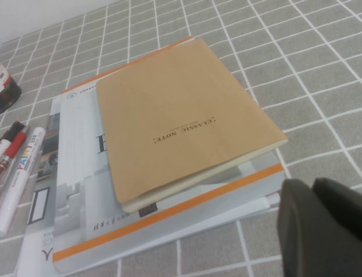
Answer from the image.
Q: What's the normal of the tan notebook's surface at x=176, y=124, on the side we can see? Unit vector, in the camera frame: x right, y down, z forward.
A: x=-0.31, y=-0.72, z=-0.62
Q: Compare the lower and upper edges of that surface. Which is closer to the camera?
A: The lower edge
